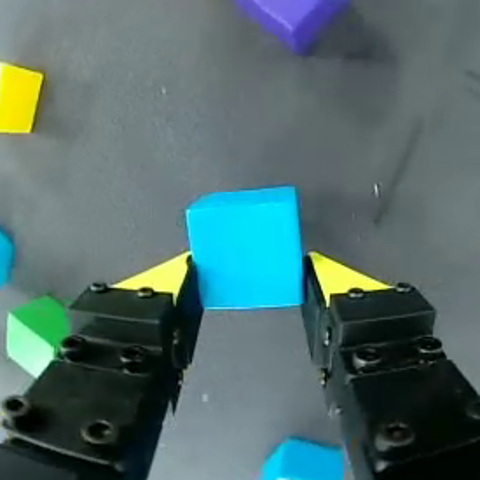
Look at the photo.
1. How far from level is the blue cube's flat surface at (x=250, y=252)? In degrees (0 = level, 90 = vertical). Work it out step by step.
Normal (right, down, forward): (-0.11, 0.36, -0.93)
Up: (-0.23, 0.26, -0.94)
Result: 9 deg
